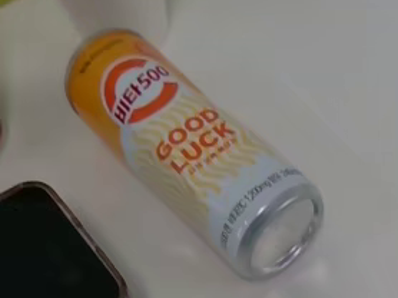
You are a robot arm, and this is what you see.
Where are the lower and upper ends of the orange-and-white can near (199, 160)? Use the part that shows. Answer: (295, 258) and (84, 42)
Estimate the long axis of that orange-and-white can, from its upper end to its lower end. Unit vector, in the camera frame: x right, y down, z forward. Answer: x=0.58, y=0.58, z=-0.58
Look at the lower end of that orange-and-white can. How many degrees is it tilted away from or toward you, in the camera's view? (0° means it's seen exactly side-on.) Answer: Toward me by 37 degrees.
